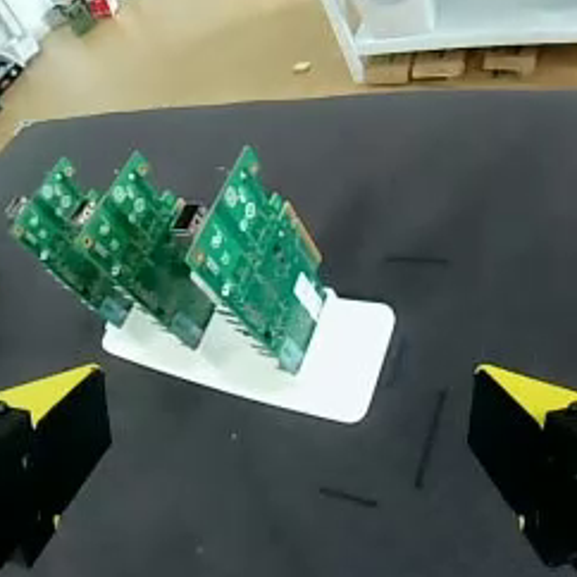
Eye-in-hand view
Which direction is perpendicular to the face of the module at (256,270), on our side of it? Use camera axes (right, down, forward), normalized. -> (0.85, 0.17, -0.50)
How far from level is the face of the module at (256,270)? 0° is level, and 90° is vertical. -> 88°.
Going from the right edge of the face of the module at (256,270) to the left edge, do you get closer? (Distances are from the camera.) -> Yep.
